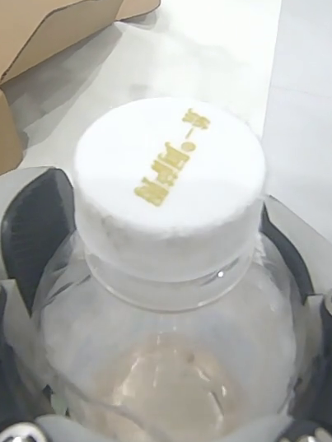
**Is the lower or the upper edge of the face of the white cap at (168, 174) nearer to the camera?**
The lower edge.

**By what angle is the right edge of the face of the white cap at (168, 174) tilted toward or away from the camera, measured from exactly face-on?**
2 degrees away from the camera.

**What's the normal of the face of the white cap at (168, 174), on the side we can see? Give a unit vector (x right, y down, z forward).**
(0.02, -0.54, -0.84)

